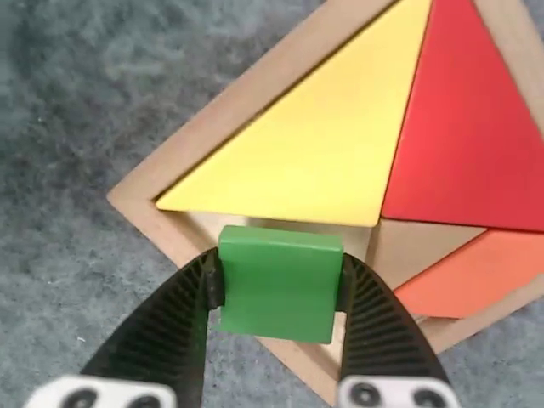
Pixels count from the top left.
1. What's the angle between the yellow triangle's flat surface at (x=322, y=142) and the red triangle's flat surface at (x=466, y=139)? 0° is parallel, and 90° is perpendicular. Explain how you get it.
Normal (right, down, forward): x=0.03, y=0.40, z=-0.92
Other normal: x=0.05, y=0.42, z=-0.90
Result: 2°
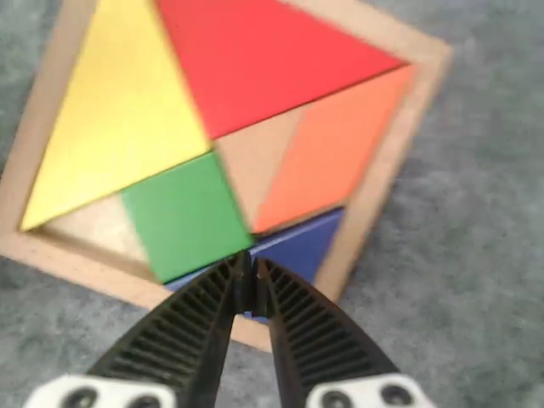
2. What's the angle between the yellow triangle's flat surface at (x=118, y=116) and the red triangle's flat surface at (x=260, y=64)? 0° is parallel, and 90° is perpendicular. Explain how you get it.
Normal (right, down, forward): x=0.03, y=0.18, z=-0.98
Other normal: x=0.05, y=0.18, z=-0.98
Result: 1°
